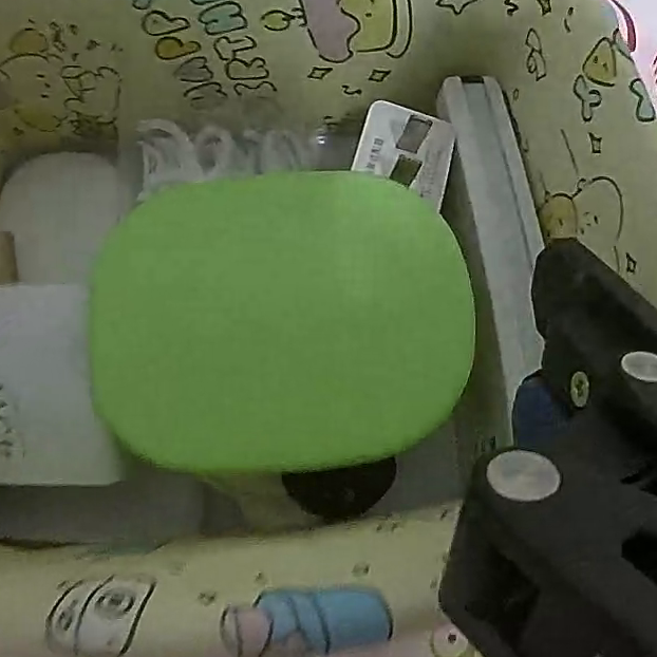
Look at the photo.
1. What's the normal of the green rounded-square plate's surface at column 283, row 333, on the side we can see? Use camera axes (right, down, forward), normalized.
(0.04, -0.20, -0.98)
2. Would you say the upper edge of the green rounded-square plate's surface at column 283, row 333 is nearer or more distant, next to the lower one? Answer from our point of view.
more distant
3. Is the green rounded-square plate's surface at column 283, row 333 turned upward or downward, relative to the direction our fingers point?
upward
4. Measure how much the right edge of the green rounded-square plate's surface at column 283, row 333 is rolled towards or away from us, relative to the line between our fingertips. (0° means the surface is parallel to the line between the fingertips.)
towards us by 6 deg
